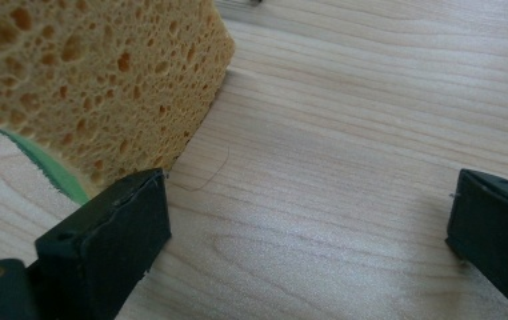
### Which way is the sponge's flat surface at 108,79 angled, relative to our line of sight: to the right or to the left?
Right

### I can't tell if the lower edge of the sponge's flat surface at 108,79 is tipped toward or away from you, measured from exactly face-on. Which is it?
Away

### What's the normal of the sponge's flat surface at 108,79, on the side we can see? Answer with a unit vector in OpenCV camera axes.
[0.89, 0.32, -0.33]

